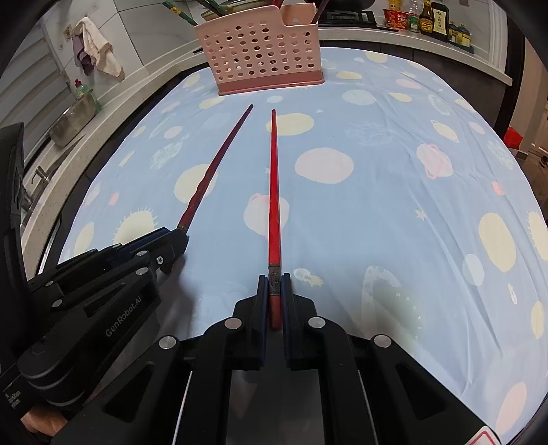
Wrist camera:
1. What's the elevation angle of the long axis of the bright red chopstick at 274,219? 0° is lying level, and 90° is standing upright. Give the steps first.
Ends: upper 273,109; lower 275,330
Axis, lower to upper (right, down, forward): x=0.00, y=-0.82, z=0.57
Up: x=-0.19, y=-0.54, z=-0.82
Result: 2°
